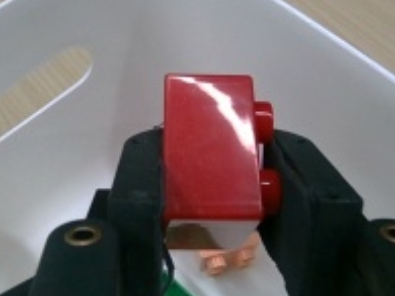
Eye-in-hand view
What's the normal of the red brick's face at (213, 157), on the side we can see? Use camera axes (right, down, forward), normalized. (0.05, -0.39, -0.92)
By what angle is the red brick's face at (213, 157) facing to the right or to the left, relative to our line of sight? Right by 5°.
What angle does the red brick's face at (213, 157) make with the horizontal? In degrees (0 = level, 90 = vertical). 5°.
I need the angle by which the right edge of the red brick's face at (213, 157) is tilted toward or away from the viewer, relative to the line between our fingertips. 0°.
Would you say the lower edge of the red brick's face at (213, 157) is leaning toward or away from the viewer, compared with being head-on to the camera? Toward.
